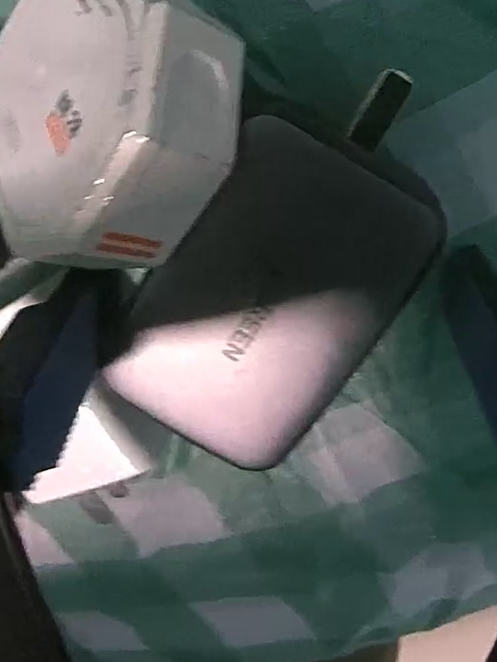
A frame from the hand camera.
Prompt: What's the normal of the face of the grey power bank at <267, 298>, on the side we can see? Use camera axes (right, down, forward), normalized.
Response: [-0.12, 0.37, -0.92]

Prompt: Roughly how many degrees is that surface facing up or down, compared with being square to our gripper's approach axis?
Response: Up by 15°.

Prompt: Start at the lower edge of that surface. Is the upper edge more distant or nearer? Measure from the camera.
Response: Nearer.

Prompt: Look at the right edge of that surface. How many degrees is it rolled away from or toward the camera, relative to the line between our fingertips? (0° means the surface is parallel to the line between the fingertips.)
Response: Toward by 4°.

